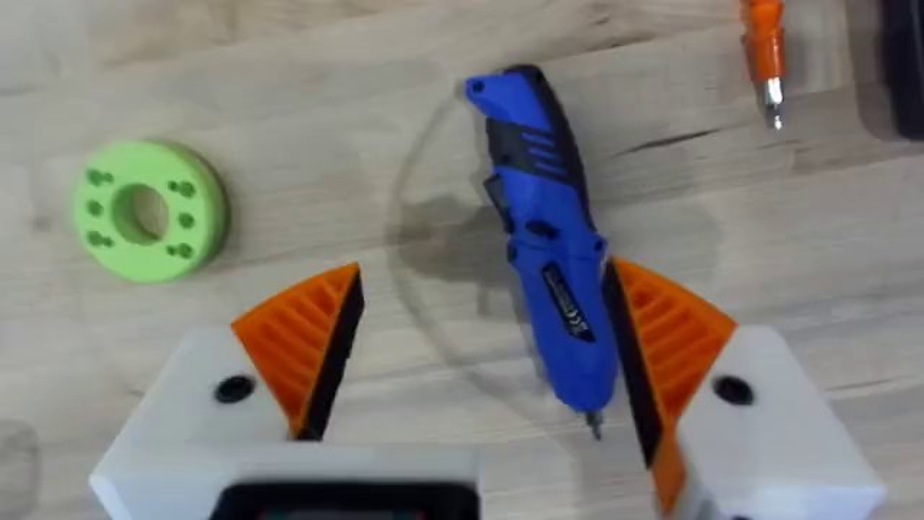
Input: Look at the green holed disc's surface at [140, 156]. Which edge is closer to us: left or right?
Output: Right
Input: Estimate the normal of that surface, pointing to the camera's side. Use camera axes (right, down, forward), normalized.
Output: [-0.08, 0.20, -0.98]
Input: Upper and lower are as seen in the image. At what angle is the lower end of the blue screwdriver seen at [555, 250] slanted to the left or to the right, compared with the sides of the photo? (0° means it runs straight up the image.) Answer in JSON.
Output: {"direction": "right", "degrees": 12}
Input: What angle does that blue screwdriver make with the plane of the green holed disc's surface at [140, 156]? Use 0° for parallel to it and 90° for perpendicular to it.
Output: 3°
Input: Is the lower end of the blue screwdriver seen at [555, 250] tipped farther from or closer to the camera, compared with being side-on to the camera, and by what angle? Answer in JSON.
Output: {"direction": "farther", "degrees": 9}
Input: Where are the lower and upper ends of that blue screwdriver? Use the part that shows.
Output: [594, 440] and [516, 65]
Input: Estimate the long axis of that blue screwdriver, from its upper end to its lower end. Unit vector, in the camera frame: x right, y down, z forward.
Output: [0.22, 0.97, 0.13]
